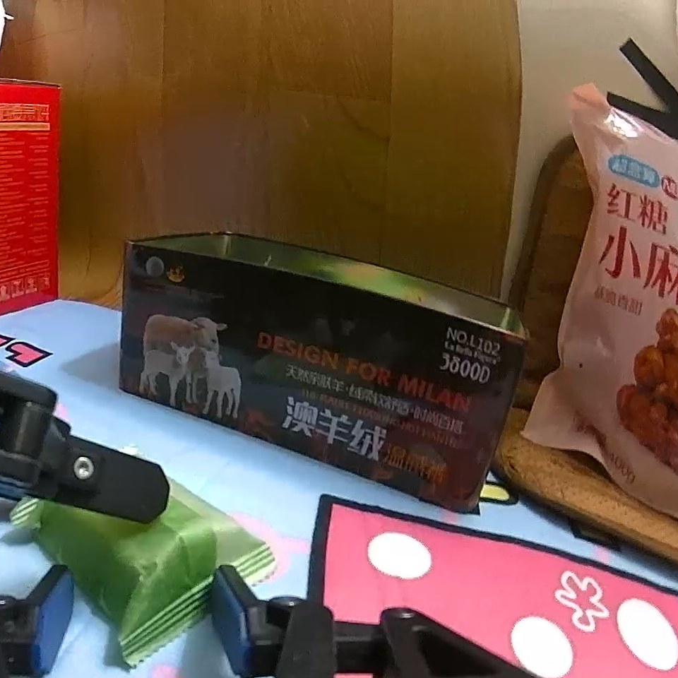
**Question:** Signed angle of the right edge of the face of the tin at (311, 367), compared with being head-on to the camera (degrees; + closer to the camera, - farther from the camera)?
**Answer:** 18

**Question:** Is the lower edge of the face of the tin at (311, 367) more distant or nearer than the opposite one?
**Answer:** more distant

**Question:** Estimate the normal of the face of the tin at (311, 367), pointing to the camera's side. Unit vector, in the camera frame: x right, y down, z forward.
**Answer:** x=-0.25, y=0.19, z=-0.95

